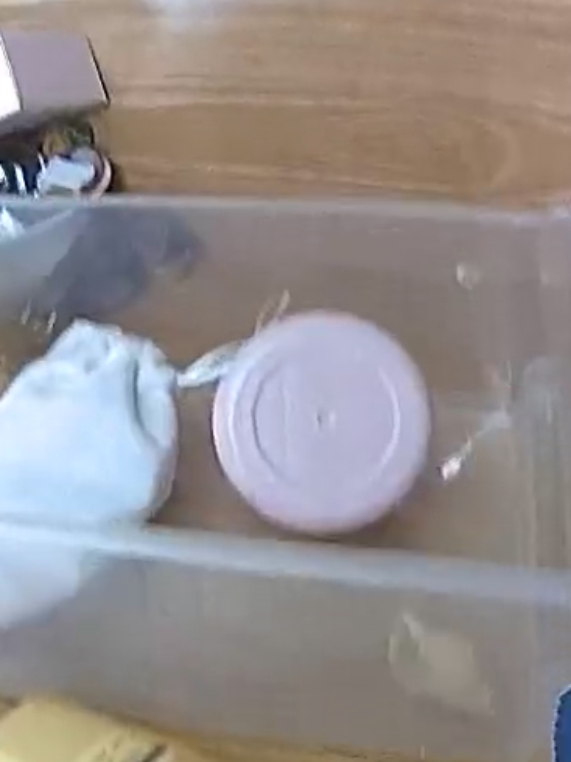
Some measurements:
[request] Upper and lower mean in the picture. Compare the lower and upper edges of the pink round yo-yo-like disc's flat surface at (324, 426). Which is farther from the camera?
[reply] Upper.
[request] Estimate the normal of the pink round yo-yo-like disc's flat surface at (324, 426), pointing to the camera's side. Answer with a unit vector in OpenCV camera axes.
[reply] x=-0.02, y=-0.22, z=-0.97
